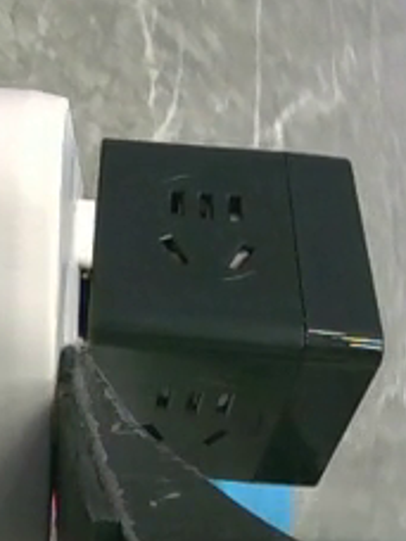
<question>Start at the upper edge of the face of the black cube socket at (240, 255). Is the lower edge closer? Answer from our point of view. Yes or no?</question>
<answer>yes</answer>
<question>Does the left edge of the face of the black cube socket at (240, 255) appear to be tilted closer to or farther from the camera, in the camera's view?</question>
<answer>closer to the camera</answer>
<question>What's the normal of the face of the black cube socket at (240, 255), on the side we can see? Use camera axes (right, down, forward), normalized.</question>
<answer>(0.23, -0.59, -0.77)</answer>
